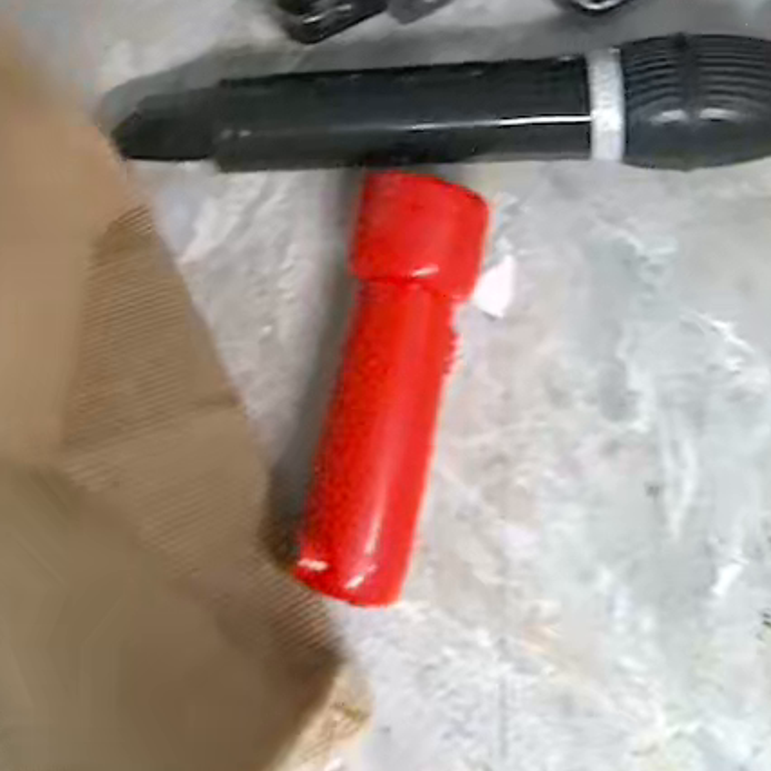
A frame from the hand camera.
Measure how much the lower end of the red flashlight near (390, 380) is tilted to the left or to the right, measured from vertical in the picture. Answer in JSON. {"direction": "left", "degrees": 11}
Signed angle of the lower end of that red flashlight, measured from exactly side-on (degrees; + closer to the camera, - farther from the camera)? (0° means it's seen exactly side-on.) 1
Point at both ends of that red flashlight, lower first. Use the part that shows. (347, 603) and (429, 177)
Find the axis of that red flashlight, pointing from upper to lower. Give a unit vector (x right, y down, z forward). [-0.20, 0.98, -0.01]
